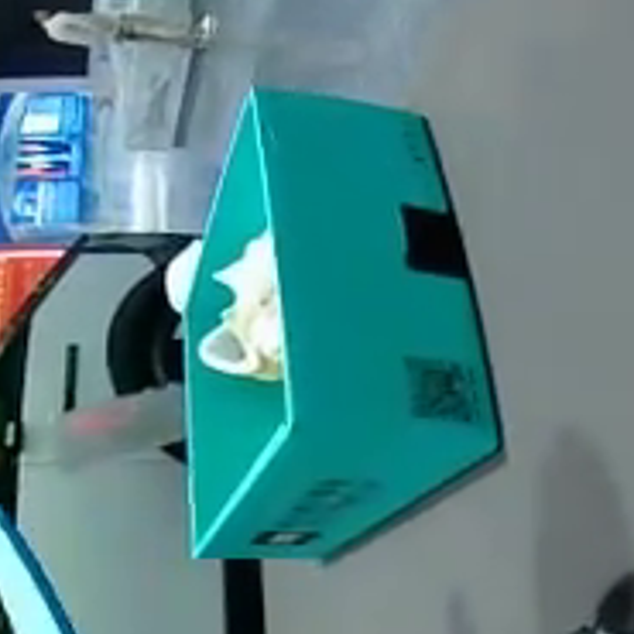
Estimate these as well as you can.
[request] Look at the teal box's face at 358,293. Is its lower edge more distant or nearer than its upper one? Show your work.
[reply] Normal (right, down, forward): [0.32, -0.51, -0.80]
Result: nearer
